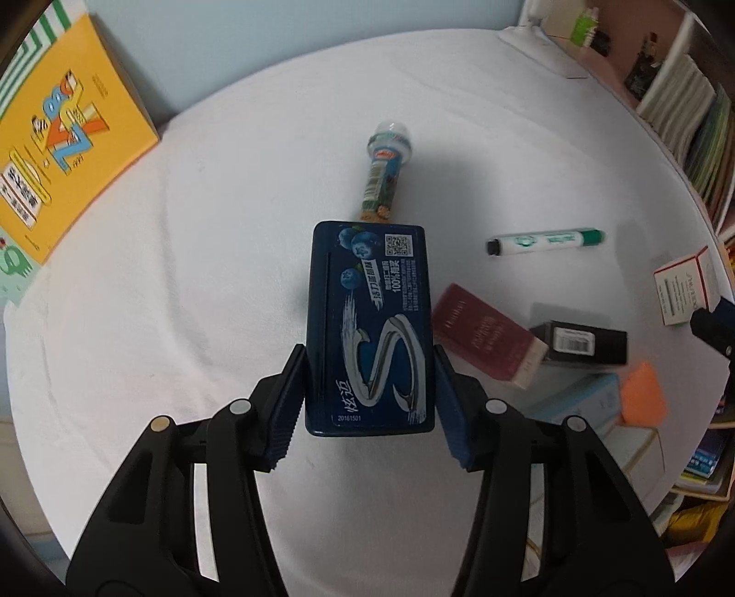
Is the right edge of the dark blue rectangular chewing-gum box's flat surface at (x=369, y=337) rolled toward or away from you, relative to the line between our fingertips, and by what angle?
2 degrees away from me
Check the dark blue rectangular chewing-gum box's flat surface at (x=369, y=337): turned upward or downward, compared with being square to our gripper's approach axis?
upward
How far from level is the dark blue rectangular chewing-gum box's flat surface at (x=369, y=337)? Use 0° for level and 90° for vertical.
6 degrees
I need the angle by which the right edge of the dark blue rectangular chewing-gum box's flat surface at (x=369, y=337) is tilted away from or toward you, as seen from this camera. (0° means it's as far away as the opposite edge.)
3 degrees away from me
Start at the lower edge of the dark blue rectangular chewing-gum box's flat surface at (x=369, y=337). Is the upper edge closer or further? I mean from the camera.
further
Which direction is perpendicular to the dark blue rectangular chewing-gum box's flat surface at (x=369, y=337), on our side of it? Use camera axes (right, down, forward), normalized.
x=0.05, y=-0.28, z=-0.96
